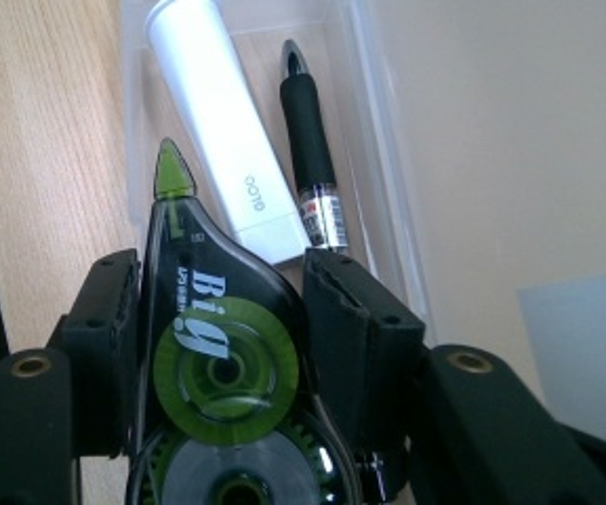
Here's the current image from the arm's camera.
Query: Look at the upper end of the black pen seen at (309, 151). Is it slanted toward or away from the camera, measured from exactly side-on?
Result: Away
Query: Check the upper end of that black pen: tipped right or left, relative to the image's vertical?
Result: Left
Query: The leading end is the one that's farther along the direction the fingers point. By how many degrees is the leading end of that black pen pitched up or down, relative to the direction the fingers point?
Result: 57° up
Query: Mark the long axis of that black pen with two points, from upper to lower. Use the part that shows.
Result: (288, 40) and (329, 254)
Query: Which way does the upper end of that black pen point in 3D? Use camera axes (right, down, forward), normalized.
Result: [-0.16, -0.96, 0.23]
